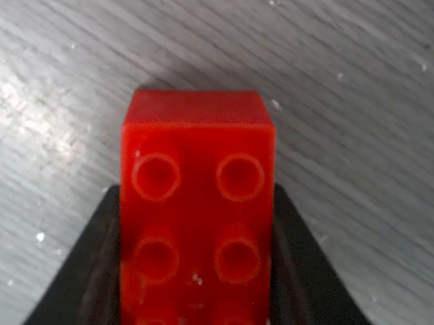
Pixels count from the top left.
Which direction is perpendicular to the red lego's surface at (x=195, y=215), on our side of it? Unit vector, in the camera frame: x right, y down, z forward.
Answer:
x=0.07, y=0.42, z=-0.91
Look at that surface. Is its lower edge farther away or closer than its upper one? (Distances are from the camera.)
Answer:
Farther away.
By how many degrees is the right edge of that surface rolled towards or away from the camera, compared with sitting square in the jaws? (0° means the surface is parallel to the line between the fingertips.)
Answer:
Away by 3 degrees.
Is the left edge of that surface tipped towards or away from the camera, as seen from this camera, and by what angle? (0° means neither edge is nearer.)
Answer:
Towards by 1 degree.
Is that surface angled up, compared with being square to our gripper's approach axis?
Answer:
Yes.
